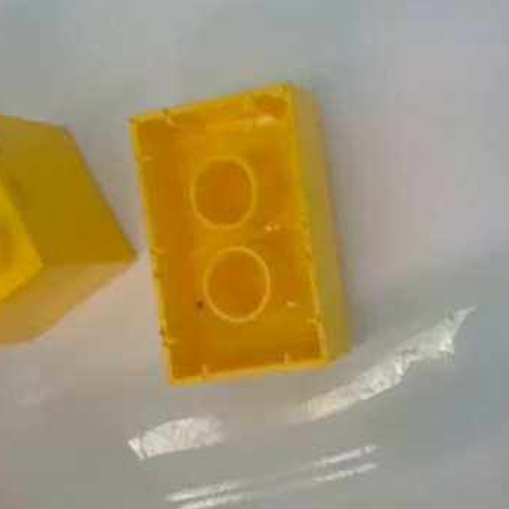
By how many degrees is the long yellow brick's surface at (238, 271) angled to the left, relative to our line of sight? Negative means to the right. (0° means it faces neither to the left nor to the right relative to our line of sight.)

17

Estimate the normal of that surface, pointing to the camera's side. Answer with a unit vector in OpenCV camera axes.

[-0.28, 0.01, -0.96]

